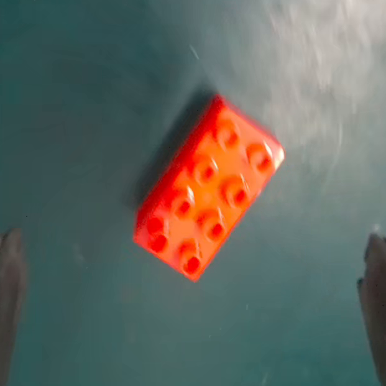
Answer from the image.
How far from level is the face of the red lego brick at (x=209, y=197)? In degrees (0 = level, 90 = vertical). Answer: 3 degrees
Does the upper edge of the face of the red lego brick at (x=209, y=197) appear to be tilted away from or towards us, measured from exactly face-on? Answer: towards
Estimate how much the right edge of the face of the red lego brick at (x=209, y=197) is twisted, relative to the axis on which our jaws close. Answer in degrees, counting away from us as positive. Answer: 5
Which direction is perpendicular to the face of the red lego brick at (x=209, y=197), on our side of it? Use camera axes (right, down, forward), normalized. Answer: x=0.07, y=0.41, z=-0.91
